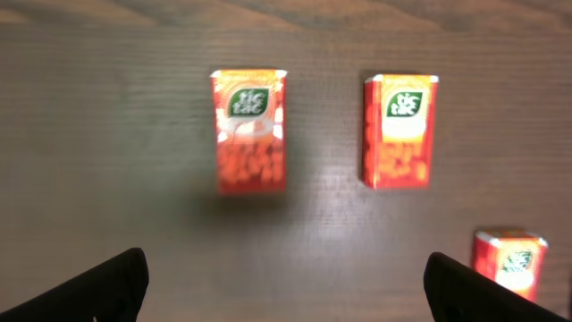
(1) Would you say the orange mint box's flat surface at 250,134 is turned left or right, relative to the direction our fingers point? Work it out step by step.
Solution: Normal (right, down, forward): [0.14, 0.20, -0.97]
Fingers: [0.05, -0.45, 0.89]
Result: Right.
